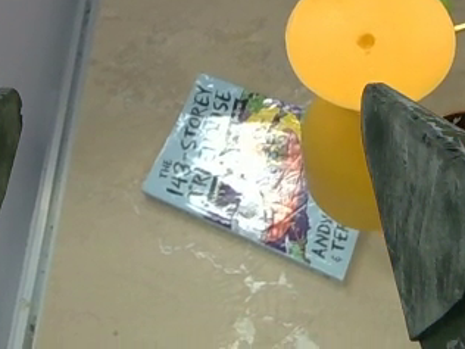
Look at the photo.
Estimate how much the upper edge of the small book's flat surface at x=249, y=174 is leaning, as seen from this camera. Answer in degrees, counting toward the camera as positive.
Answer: -19
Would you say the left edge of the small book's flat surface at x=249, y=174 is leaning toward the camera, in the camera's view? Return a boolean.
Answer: False
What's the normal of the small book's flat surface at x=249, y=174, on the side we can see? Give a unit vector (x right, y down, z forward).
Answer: [-0.17, -0.33, -0.93]
